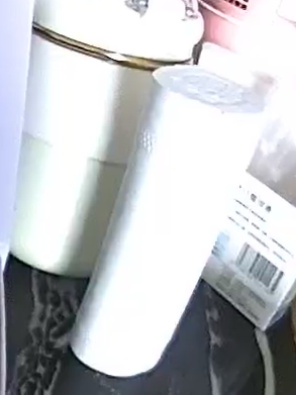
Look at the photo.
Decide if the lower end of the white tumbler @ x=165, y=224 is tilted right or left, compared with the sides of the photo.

left

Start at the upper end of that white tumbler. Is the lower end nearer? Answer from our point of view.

nope

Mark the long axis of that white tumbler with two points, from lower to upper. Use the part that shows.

x=106, y=374 and x=213, y=72

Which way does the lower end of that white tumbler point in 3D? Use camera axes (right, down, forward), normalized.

(-0.29, 0.83, 0.47)

